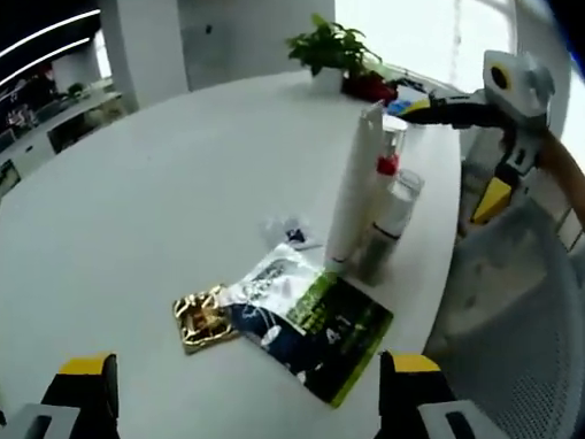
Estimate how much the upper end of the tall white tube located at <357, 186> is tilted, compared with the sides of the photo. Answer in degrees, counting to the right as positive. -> 13
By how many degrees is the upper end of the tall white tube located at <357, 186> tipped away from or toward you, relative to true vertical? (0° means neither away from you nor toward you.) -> 0 degrees
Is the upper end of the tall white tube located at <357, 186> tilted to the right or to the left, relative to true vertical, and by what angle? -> 0 degrees
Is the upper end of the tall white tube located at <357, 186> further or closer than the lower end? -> Closer
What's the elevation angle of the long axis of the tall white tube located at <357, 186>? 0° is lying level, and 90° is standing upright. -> 90 degrees
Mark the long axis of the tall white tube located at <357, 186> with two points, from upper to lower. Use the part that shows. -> <373, 101> and <332, 271>
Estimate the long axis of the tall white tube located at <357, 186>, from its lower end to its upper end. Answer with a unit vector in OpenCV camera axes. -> x=0.06, y=-0.75, z=-0.66
